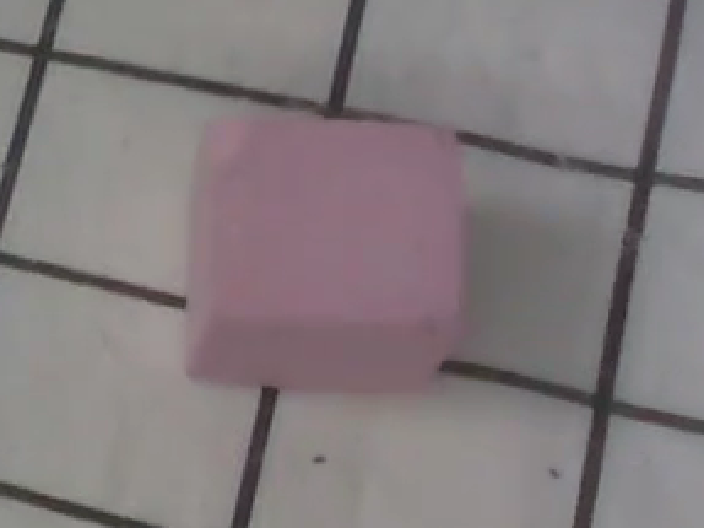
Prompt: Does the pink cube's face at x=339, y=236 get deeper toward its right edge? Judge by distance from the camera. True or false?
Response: true

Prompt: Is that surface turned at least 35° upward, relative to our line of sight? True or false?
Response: false

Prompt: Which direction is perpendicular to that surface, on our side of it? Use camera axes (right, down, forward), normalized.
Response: x=0.14, y=-0.33, z=-0.93

